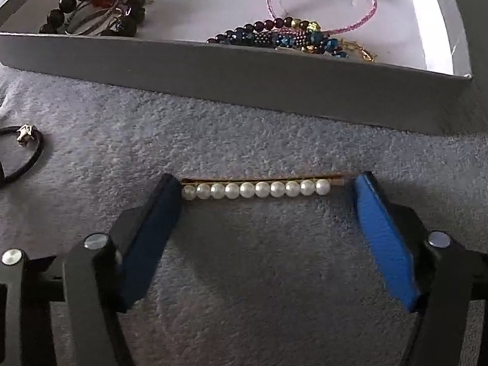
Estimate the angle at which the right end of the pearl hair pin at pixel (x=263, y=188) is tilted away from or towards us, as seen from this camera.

Towards by 2°

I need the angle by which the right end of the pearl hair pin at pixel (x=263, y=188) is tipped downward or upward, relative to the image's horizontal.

Up by 2°

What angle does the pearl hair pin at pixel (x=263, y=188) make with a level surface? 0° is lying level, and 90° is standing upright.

0°

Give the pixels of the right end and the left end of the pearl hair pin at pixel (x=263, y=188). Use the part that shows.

(x=345, y=184) and (x=181, y=189)

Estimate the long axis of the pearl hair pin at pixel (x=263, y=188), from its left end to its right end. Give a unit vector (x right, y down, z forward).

[0.99, -0.02, -0.10]

